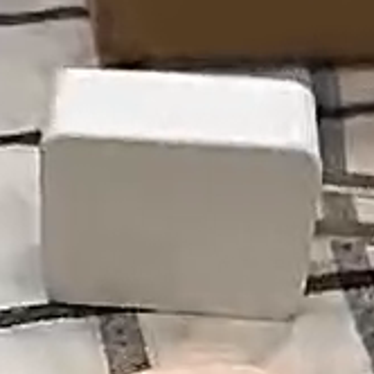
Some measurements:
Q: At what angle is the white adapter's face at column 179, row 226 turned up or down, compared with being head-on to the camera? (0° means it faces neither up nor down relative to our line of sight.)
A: Down by 38°.
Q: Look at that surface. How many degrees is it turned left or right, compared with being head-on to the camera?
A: Left by 1°.
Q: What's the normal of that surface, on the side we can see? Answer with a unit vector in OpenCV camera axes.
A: (-0.01, 0.60, -0.80)
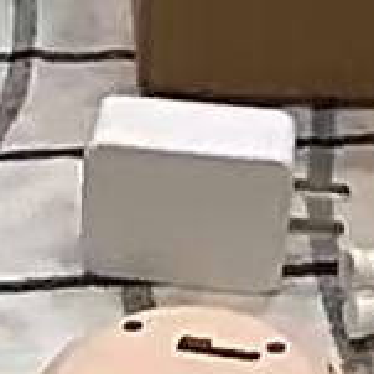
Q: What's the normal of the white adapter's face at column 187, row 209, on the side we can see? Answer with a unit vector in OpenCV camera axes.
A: (-0.08, 0.55, -0.83)
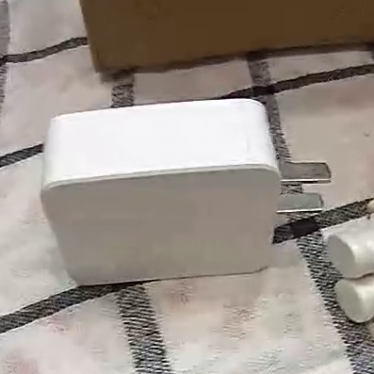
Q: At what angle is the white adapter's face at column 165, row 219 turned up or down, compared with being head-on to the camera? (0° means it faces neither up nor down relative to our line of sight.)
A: Down by 52°.
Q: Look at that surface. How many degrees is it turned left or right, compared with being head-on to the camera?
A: Right by 6°.
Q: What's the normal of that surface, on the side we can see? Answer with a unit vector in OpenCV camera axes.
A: (0.08, 0.75, -0.66)
